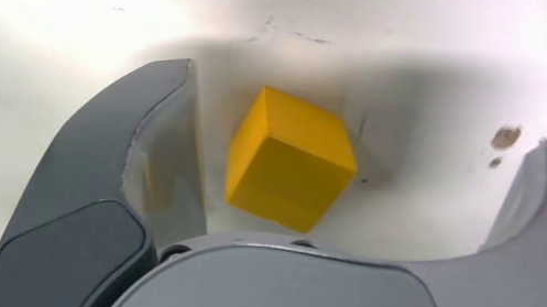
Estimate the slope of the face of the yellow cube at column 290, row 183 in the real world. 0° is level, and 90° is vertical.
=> 4°
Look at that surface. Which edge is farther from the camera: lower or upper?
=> The lower edge
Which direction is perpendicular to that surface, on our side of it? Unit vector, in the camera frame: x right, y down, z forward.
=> (-0.02, 0.58, -0.82)
